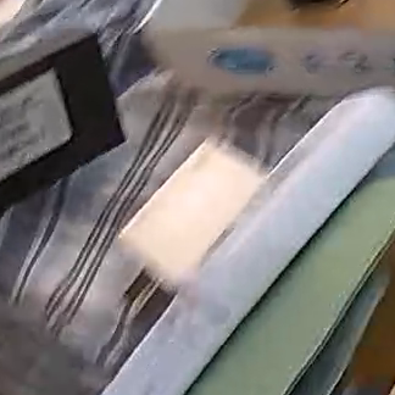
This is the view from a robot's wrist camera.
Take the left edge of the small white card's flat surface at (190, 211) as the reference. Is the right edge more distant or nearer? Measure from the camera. nearer
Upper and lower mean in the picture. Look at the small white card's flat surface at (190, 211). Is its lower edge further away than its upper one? nope
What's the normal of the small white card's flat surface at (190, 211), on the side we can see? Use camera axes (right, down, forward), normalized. x=-0.53, y=-0.60, z=-0.60
